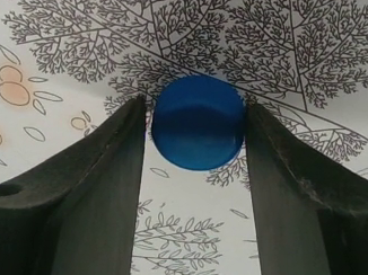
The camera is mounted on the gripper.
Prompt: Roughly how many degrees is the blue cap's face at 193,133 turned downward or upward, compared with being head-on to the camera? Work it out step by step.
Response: Normal (right, down, forward): [-0.02, 0.54, -0.84]
Result: 32 degrees down

